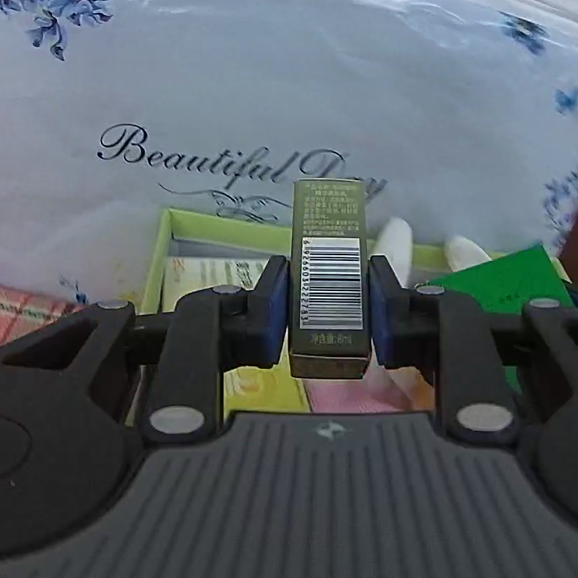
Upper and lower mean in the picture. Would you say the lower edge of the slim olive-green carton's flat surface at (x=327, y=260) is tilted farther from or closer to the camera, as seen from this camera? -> closer to the camera
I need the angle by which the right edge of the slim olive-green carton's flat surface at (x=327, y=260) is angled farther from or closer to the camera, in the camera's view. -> 3 degrees closer to the camera
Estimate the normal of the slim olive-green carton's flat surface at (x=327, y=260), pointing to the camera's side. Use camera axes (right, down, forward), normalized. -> (-0.10, -0.47, -0.88)
